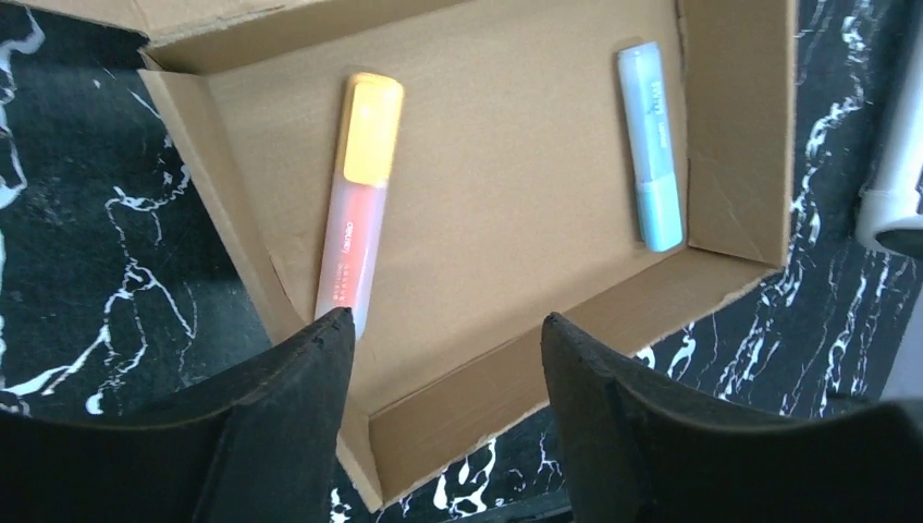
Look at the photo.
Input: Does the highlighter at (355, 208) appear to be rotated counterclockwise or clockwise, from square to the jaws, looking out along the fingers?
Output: Clockwise
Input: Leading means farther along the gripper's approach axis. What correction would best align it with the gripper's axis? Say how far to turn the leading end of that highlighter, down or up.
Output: Turn it down by 51 degrees
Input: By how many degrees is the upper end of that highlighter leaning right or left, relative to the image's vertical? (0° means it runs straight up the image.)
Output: Right by 9 degrees
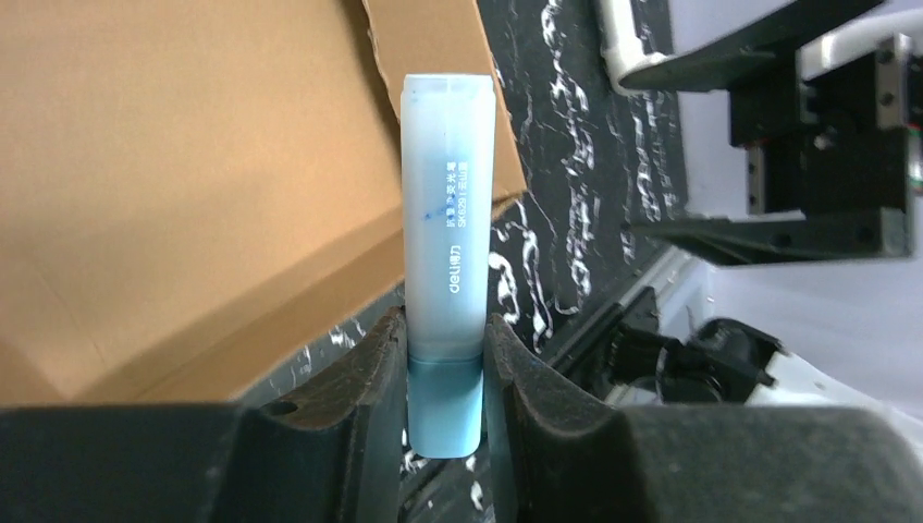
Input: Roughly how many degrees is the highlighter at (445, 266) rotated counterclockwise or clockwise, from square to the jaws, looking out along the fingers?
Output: 0 degrees
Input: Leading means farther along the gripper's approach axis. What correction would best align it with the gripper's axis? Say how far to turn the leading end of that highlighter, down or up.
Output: Turn it down by 60 degrees
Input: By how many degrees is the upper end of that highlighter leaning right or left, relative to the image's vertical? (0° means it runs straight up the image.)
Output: 0 degrees
